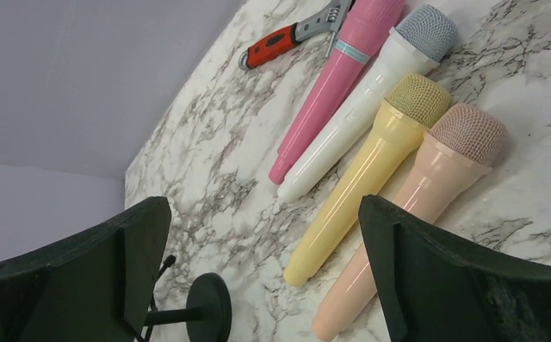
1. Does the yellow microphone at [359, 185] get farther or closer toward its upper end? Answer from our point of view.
Closer.
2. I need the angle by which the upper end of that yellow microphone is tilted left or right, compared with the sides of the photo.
Right by 35°.
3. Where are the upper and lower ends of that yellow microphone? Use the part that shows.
[432, 80] and [289, 284]
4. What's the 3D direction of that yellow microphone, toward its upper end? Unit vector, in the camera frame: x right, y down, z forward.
[0.42, -0.77, -0.47]
